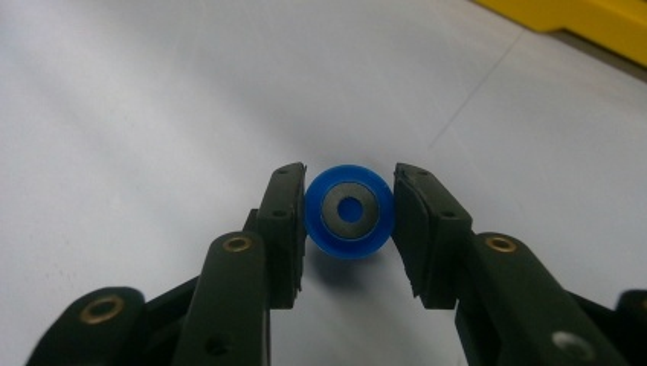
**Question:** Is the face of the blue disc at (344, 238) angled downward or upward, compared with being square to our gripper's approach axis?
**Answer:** up

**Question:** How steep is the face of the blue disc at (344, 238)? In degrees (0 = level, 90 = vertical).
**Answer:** 21 degrees

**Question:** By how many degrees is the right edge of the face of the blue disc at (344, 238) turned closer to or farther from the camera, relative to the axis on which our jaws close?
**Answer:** 0 degrees

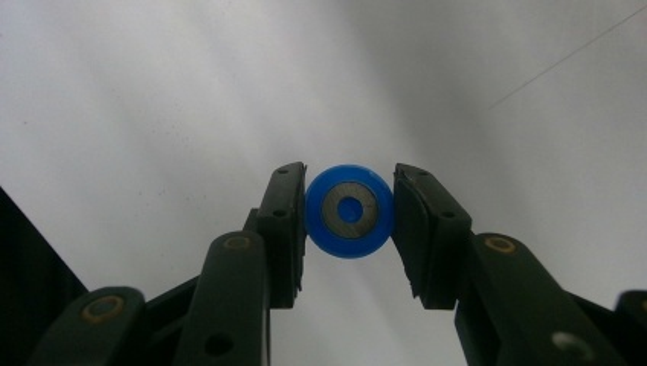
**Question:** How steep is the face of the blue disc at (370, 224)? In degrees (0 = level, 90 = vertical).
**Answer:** 8 degrees

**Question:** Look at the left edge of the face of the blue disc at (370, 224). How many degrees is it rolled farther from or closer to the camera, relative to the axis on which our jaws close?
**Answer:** 0 degrees

